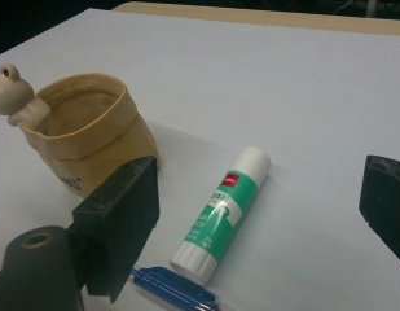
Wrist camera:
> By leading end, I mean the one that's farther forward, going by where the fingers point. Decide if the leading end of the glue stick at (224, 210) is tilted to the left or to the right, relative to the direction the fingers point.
right
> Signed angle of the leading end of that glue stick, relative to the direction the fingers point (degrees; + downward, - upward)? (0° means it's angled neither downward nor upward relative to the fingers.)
-35
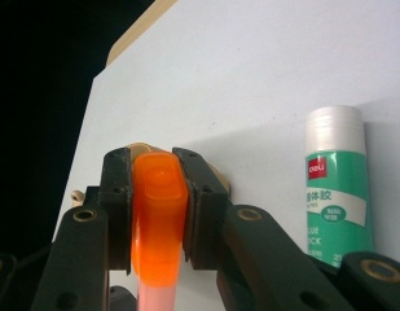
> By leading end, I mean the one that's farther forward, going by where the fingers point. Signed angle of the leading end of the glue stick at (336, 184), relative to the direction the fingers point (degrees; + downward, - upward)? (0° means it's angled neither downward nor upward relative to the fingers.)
-57
